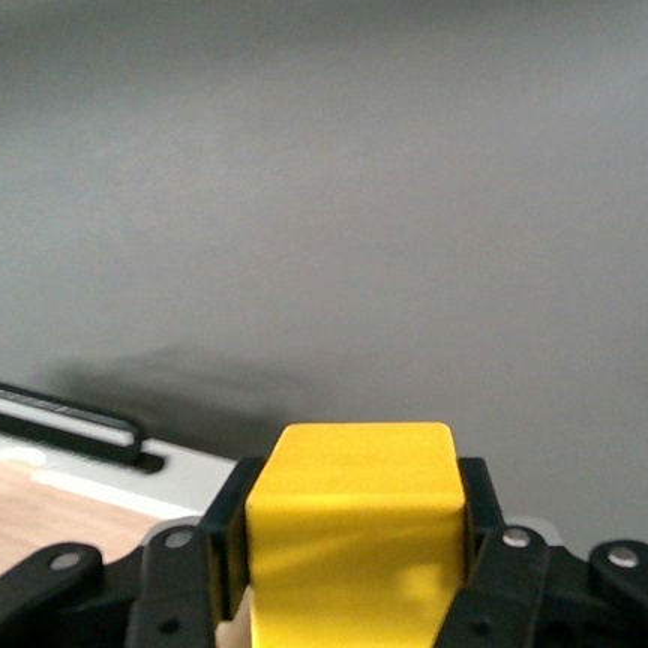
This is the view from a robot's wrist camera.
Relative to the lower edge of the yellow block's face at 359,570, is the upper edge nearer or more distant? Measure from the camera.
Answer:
Nearer.
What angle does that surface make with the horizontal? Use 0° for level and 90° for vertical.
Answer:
10°.
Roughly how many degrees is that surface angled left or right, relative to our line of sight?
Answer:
4° left.
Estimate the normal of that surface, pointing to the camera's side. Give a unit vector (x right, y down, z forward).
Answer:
(-0.12, 0.15, -0.98)
